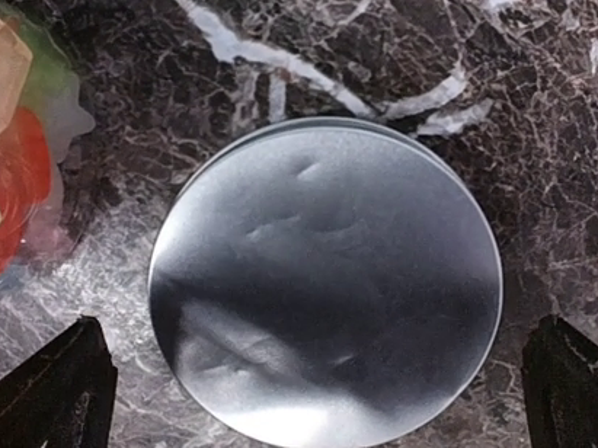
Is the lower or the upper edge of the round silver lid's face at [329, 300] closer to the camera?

upper

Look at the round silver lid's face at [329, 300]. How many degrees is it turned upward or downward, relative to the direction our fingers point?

up by 28°

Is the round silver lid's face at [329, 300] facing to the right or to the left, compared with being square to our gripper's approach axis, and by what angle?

right by 1°

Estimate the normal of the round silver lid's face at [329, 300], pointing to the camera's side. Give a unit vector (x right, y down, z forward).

[-0.03, 0.21, -0.98]

